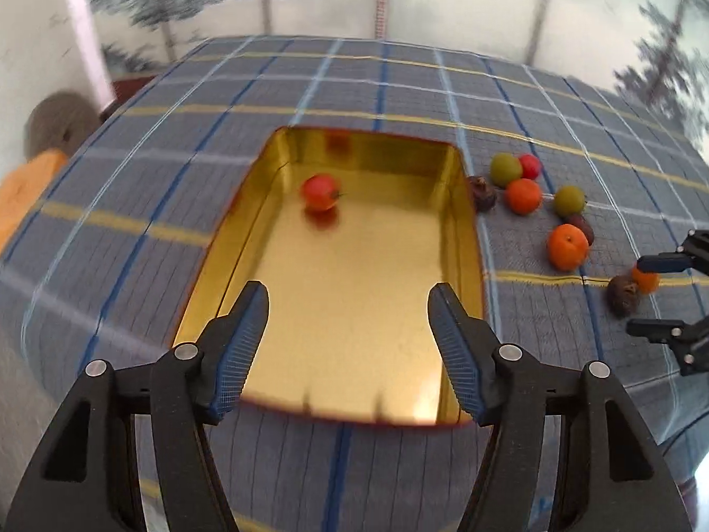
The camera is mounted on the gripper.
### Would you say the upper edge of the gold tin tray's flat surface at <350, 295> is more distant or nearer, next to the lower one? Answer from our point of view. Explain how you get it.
Normal (right, down, forward): [0.04, -0.54, -0.84]
Result: more distant

